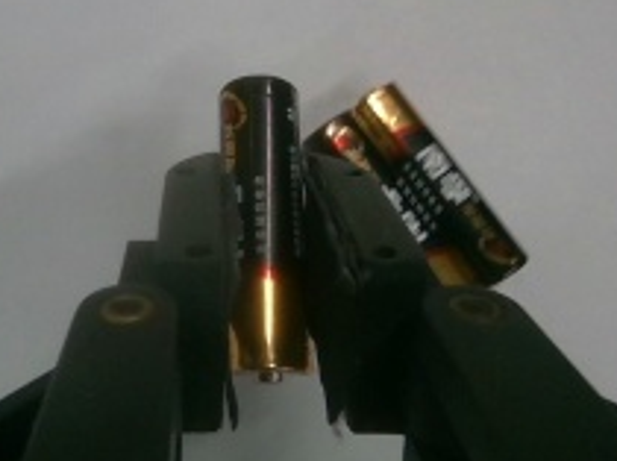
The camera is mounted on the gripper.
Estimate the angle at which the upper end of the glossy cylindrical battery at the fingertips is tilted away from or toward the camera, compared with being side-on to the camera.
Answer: away from the camera by 7 degrees
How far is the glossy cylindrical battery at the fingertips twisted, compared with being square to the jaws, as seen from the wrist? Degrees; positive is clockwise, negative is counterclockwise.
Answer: -1
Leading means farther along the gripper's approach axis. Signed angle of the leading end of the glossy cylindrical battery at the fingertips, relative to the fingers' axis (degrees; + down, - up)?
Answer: -60
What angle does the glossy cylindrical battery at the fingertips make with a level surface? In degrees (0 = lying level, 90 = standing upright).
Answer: 9 degrees
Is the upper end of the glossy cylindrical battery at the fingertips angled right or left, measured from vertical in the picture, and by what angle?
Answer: left by 2 degrees
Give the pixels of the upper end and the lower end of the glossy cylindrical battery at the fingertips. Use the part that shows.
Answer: x=263, y=76 and x=272, y=380
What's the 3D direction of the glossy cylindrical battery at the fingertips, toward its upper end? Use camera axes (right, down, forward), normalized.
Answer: (-0.04, -0.99, 0.11)
